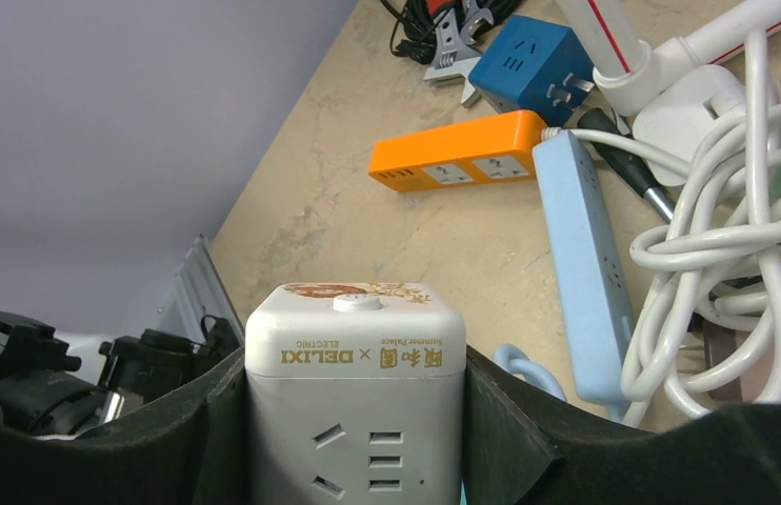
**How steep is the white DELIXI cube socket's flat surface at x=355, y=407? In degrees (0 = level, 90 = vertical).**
50°

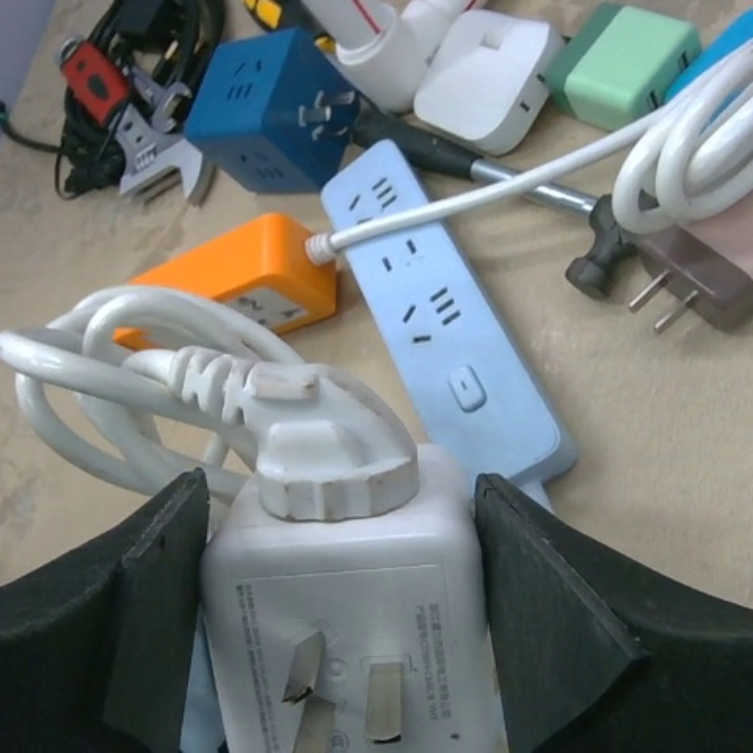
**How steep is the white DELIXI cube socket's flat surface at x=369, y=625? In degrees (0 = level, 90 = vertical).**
43°

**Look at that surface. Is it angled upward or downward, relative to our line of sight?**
downward

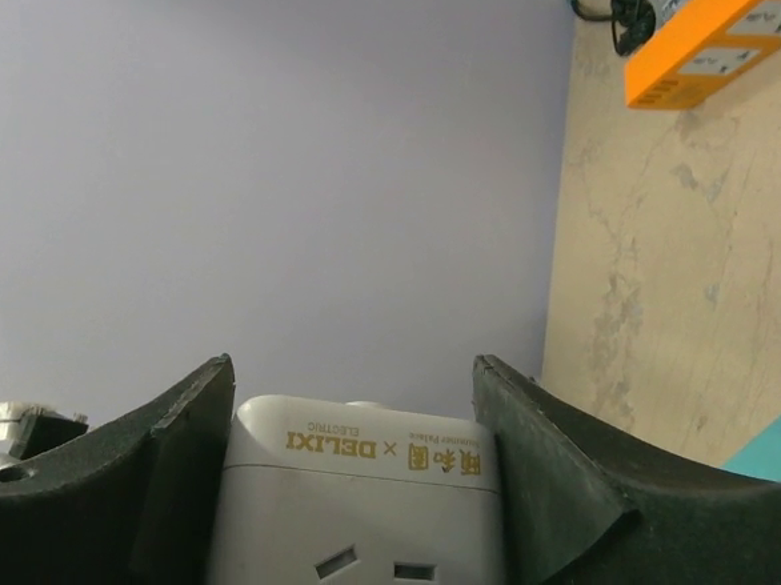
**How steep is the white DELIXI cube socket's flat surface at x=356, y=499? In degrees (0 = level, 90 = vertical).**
82°

